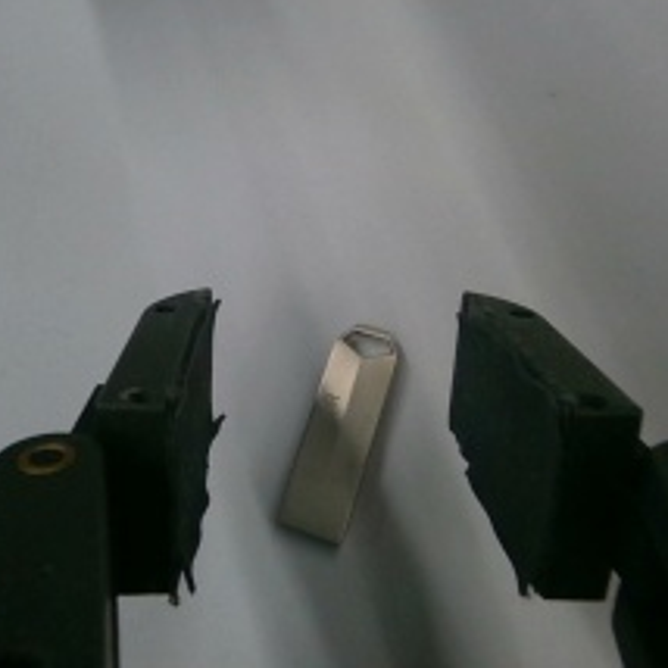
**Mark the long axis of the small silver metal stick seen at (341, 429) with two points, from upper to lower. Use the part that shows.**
(375, 328) and (306, 535)

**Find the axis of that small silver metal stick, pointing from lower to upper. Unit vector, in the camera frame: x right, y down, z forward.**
[0.32, -0.89, 0.32]

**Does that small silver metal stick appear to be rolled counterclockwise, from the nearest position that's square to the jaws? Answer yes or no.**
No.

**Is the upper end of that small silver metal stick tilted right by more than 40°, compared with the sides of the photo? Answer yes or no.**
No.

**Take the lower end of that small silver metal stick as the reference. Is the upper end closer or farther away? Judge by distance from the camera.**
Farther away.

